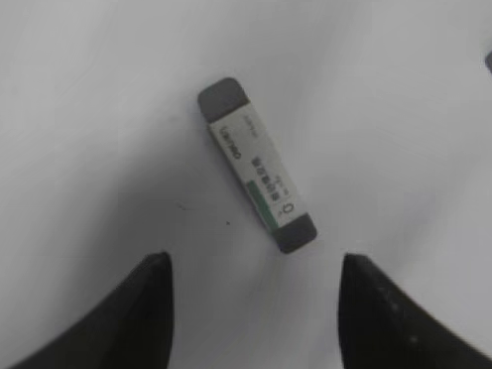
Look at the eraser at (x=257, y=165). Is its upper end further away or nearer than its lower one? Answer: Nearer.
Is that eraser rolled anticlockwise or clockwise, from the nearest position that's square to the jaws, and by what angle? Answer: Anticlockwise by 29°.
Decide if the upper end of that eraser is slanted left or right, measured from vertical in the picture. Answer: Left.
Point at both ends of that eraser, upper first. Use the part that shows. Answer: (x=213, y=84) and (x=302, y=246)
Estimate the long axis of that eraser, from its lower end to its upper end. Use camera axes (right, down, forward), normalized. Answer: (-0.47, -0.83, -0.29)
